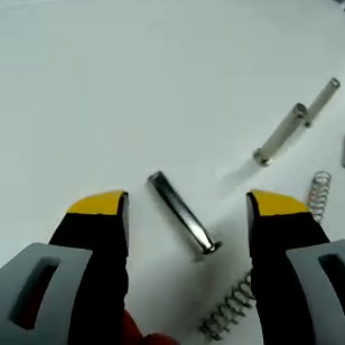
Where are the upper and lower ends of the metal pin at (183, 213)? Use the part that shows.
(153, 174) and (214, 251)
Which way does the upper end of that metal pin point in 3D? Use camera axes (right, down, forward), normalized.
(-0.57, -0.76, 0.30)
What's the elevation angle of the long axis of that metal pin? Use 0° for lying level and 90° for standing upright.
2°
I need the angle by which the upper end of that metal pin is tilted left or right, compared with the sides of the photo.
38° left
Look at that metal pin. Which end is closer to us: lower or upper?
lower
